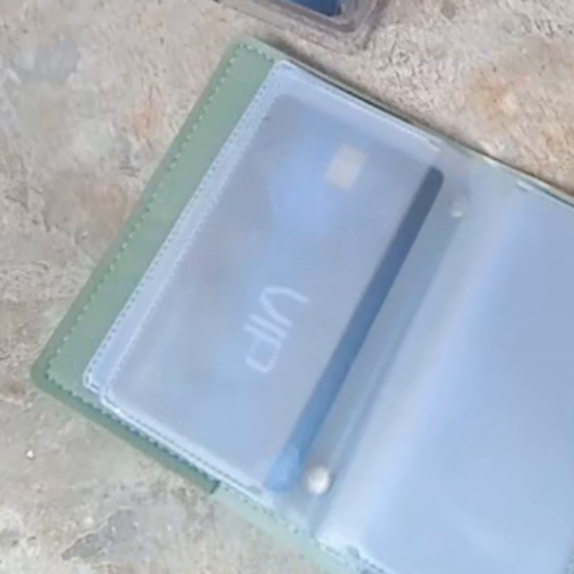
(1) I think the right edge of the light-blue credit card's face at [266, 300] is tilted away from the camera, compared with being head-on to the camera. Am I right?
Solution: no
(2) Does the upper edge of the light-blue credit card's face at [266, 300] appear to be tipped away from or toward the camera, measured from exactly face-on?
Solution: away
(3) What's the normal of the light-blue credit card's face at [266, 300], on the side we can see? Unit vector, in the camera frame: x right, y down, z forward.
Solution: (-0.28, -0.23, -0.93)
